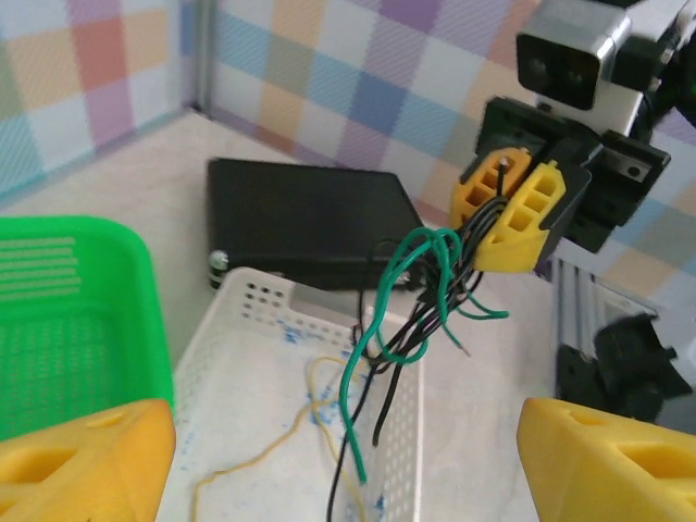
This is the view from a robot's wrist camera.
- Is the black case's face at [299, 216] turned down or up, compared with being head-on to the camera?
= Up
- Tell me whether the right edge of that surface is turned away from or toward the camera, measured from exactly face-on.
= Away from the camera
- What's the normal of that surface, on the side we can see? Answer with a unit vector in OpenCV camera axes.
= [0.27, -0.69, -0.68]
